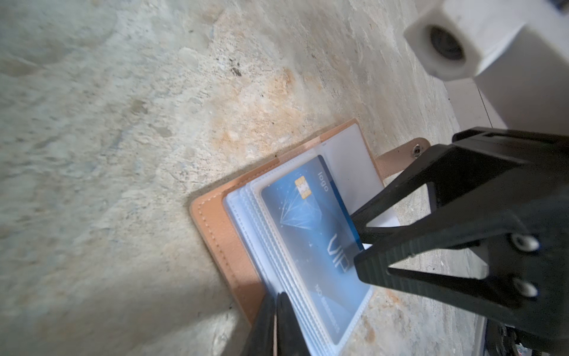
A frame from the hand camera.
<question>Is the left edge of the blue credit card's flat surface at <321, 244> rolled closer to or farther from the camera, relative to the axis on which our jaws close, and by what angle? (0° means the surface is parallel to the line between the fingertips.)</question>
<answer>32° closer</answer>
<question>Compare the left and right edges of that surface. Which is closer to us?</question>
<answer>left</answer>
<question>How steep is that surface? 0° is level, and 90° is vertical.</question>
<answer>2°</answer>
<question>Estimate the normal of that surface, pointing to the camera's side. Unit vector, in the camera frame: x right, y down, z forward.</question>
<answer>x=0.58, y=-0.26, z=-0.77</answer>
